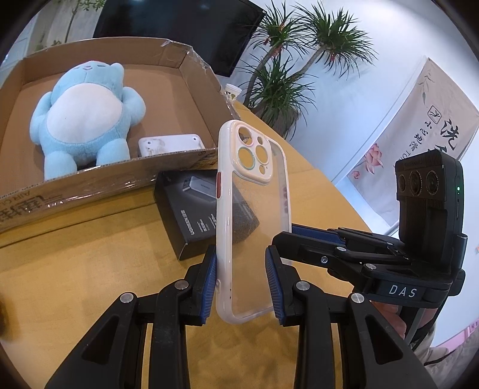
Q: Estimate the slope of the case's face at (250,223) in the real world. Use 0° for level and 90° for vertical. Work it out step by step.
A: Normal (right, down, forward): x=0.68, y=-0.11, z=-0.73
Up: x=0.44, y=-0.66, z=-0.61
Result: 36°
